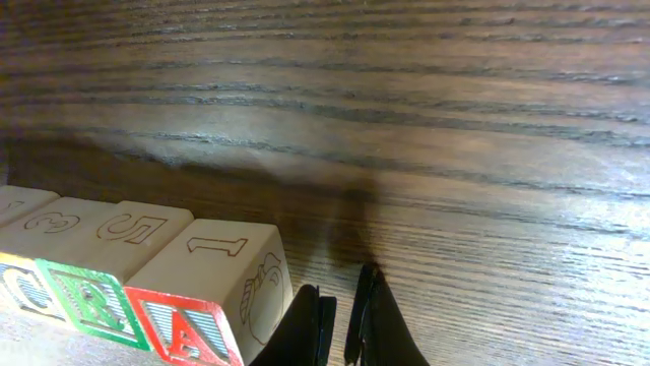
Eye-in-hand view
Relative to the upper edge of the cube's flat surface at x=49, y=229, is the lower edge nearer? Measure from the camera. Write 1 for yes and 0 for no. 1
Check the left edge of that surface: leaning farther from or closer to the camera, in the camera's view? Farther
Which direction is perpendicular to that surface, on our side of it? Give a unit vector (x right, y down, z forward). x=-0.10, y=-0.88, z=-0.47
